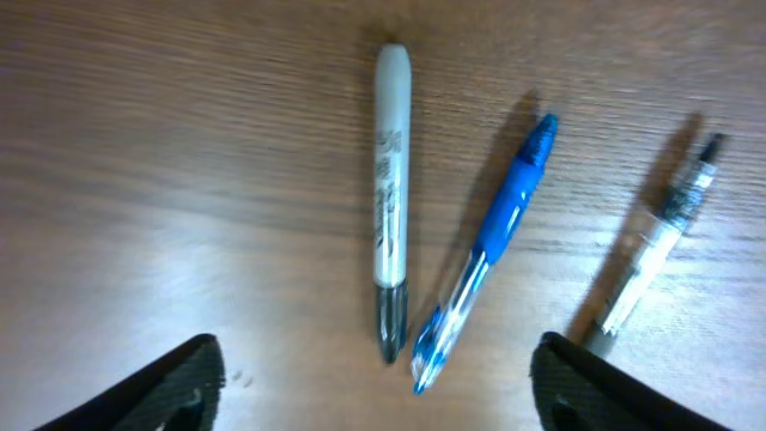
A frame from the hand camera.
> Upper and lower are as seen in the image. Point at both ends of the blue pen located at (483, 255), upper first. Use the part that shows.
(555, 116) and (411, 390)
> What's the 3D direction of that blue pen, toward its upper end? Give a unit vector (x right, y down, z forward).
x=0.25, y=-0.80, z=-0.55
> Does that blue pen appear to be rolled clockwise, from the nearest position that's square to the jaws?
yes
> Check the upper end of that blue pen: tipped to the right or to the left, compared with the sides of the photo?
right
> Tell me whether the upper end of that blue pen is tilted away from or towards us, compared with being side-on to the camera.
towards
